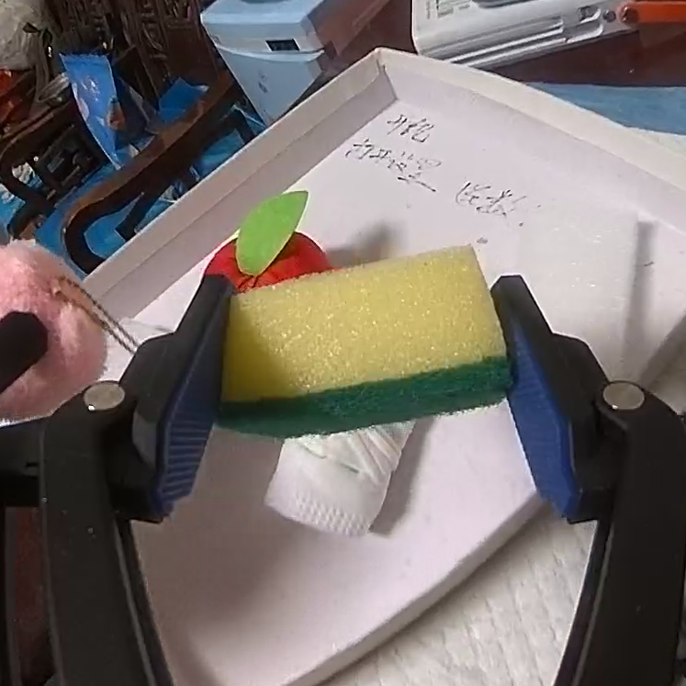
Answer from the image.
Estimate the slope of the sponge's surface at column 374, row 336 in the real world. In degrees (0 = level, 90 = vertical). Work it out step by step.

Normal (right, down, forward): [-0.19, -0.55, -0.81]
Up: [-0.39, -0.46, -0.80]
Result: 12°.

